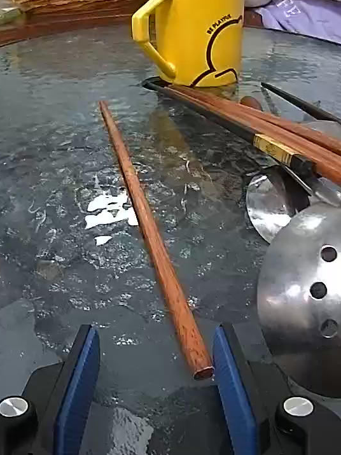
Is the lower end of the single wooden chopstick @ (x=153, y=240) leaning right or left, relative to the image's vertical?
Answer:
right
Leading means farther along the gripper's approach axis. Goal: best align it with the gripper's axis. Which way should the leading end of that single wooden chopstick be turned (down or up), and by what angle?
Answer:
turn it down by 24 degrees
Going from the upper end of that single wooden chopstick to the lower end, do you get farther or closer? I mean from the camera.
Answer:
closer
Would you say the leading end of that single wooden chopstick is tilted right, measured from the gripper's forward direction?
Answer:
no
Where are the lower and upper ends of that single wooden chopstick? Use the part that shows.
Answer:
(x=204, y=379) and (x=102, y=100)
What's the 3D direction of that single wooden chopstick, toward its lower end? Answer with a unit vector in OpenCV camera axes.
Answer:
(0.26, 0.61, -0.75)
